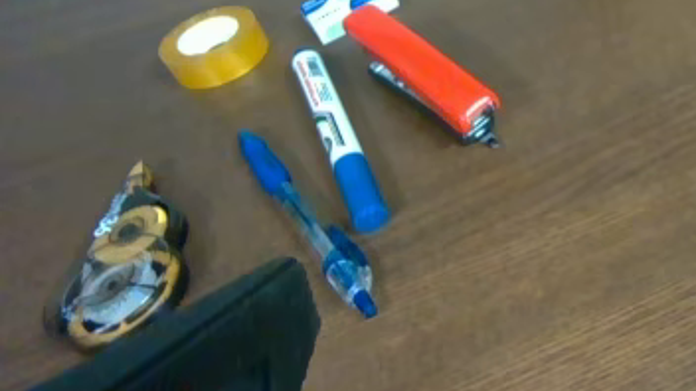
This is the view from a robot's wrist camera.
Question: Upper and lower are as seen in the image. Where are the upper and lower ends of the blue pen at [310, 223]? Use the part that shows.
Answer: [239, 132] and [379, 311]

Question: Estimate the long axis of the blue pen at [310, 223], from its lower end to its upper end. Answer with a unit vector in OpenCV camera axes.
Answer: x=-0.46, y=-0.55, z=0.70

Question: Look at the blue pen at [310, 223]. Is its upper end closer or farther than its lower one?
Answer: farther

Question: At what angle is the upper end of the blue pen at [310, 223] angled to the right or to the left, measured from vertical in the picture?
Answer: to the left by 38 degrees

